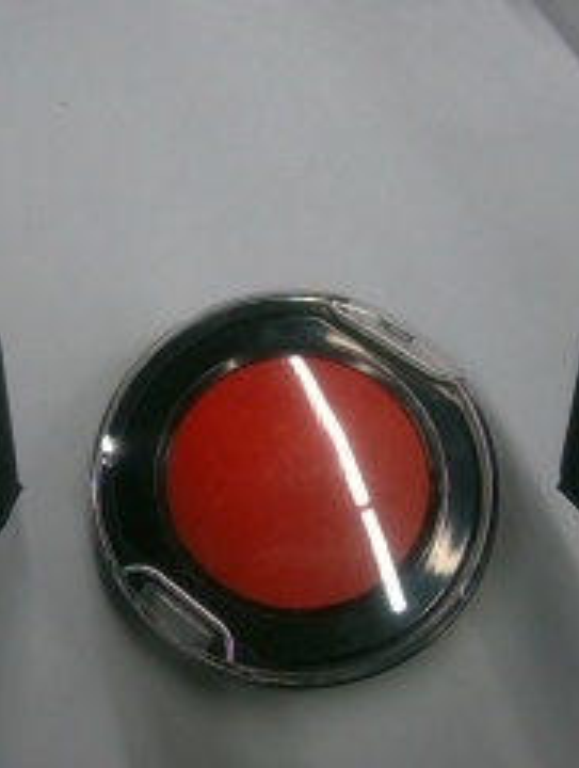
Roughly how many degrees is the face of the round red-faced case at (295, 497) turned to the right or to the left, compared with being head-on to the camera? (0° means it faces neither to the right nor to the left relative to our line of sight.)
2° right
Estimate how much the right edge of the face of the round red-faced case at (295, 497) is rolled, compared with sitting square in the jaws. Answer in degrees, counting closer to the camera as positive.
3
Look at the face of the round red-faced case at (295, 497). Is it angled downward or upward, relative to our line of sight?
up
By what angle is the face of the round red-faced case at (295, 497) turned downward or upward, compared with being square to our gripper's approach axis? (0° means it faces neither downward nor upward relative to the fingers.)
40° up
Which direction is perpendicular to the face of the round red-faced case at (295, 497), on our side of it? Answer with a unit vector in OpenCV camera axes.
[0.02, -0.37, -0.93]
